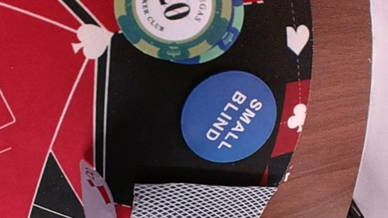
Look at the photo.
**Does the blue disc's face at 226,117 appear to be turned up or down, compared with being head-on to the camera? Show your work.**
Normal (right, down, forward): [0.17, 0.38, -0.91]
Result: down

